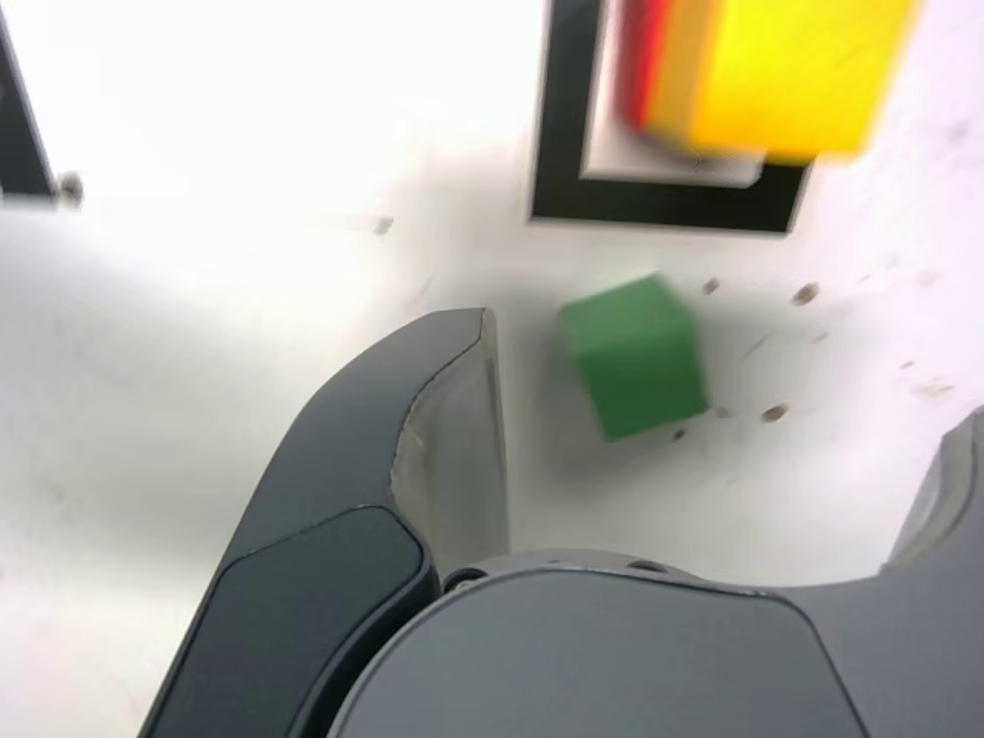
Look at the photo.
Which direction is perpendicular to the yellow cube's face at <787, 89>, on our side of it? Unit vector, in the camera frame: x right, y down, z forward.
(-0.01, 0.49, -0.87)
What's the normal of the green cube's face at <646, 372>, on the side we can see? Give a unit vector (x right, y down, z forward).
(0.00, 0.48, -0.88)
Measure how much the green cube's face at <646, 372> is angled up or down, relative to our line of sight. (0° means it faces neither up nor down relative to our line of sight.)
Down by 30 degrees.
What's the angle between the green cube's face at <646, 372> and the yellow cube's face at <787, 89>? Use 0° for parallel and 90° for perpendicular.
1 degree.
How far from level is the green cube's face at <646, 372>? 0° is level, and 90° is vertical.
1 degree.
